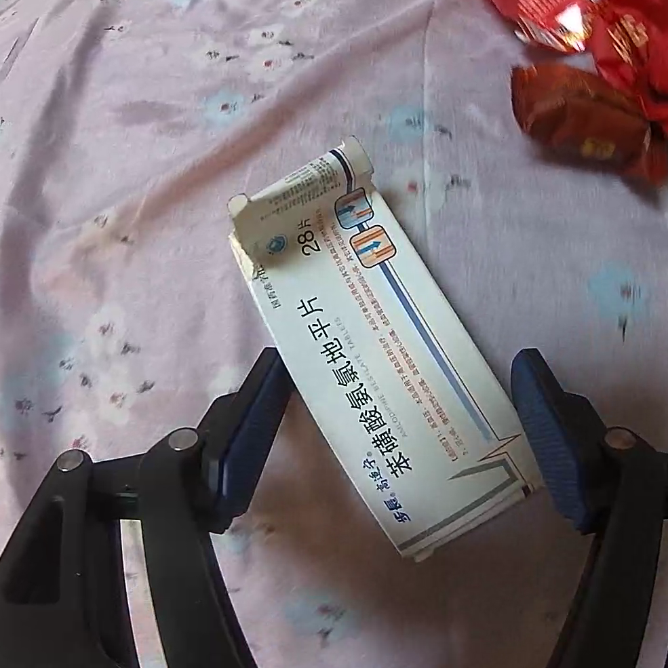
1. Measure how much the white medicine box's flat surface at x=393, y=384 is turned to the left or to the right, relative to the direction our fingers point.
5 deg to the right
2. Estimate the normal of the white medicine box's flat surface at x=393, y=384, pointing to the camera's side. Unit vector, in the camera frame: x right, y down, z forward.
(-0.07, -0.15, -0.99)
